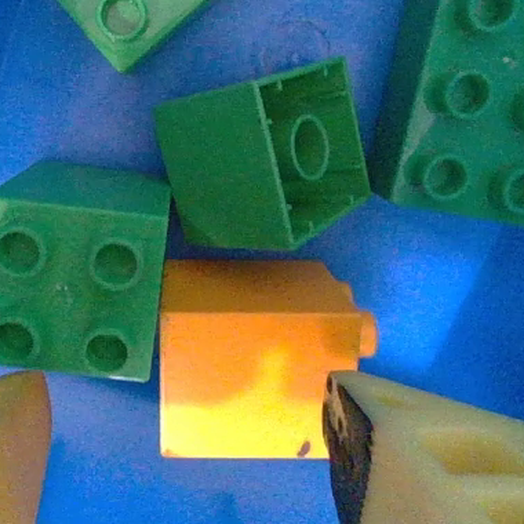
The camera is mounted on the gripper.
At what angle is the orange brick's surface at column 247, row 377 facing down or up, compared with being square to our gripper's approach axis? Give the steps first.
Normal (right, down, forward): [0.15, 0.27, -0.95]
Fingers: [-0.13, -0.55, 0.83]
Result: Up by 18 degrees

